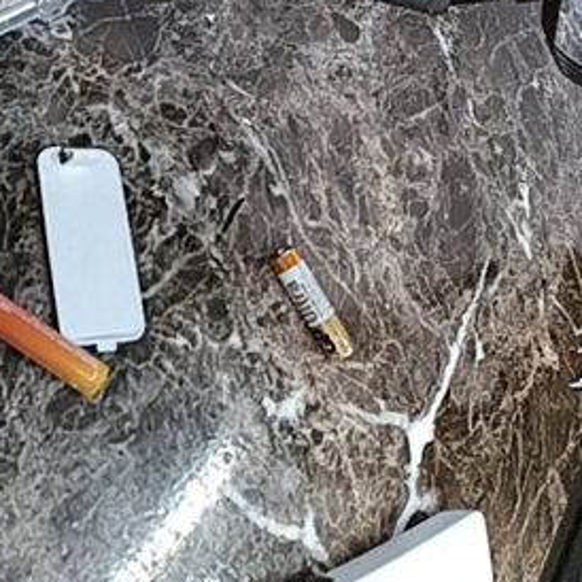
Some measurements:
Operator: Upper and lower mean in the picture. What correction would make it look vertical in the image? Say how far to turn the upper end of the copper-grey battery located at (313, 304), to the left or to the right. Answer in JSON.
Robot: {"turn": "right", "degrees": 33}
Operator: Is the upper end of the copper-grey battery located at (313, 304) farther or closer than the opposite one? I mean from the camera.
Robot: Closer
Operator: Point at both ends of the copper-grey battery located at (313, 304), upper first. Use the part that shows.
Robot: (278, 252) and (347, 357)
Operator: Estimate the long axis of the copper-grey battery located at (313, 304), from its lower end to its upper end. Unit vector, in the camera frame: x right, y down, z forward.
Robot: (-0.55, -0.81, -0.17)
